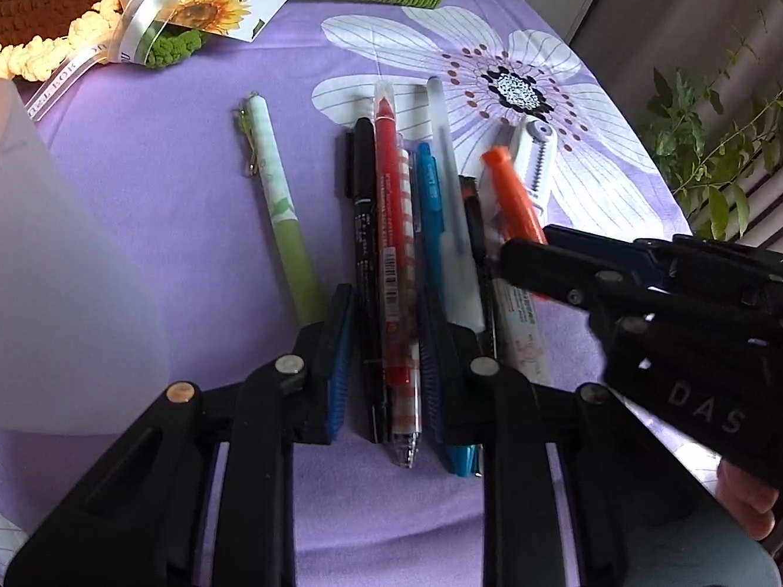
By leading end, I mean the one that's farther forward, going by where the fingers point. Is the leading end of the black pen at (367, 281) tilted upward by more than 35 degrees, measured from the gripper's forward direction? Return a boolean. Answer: true
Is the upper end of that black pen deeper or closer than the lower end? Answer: deeper
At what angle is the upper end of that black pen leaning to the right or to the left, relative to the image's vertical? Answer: 4 degrees to the left
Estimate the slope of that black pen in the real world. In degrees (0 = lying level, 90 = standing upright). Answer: 1 degree
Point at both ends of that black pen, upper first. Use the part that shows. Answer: (359, 118) and (380, 443)
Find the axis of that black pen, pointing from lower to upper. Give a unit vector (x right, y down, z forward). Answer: [-0.09, -0.95, 0.29]
